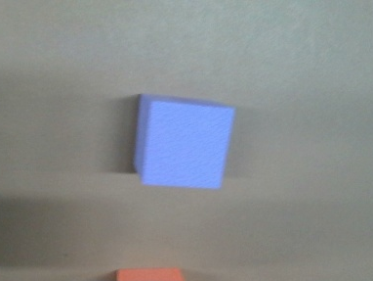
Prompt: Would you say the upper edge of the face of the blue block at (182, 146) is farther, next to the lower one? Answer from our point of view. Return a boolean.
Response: false

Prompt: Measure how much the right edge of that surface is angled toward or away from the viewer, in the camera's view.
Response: away by 12 degrees

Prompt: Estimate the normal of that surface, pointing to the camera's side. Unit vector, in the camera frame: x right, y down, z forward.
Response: (0.21, 0.21, -0.96)

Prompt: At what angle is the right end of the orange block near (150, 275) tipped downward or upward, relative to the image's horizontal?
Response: down by 1 degree

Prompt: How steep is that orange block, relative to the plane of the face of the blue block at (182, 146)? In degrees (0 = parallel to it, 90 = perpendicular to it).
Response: 3 degrees

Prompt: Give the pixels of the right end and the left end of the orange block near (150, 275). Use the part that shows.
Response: (185, 275) and (116, 274)

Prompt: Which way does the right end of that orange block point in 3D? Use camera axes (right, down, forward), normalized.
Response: (0.98, 0.05, 0.17)

